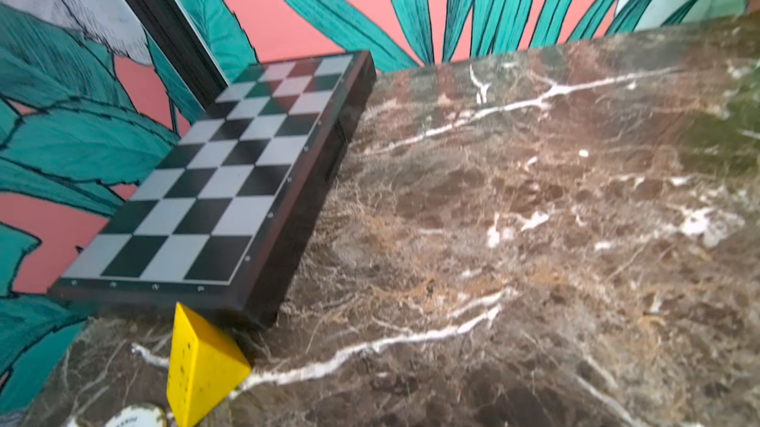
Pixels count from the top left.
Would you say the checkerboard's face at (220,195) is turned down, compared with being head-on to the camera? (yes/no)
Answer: no
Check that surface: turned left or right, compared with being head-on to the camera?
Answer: left
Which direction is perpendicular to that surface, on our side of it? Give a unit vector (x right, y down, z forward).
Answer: [-0.26, -0.69, -0.67]
